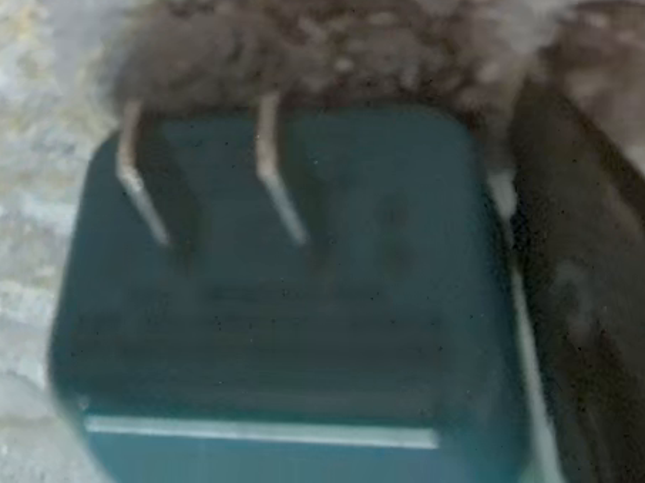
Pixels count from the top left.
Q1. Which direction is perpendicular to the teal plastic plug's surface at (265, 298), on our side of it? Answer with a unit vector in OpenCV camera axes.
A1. [-0.19, -0.23, -0.95]

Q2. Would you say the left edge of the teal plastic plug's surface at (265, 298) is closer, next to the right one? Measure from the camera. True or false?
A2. False.

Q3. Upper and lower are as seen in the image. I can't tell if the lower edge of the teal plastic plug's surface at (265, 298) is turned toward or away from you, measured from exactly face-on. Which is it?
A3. Toward.

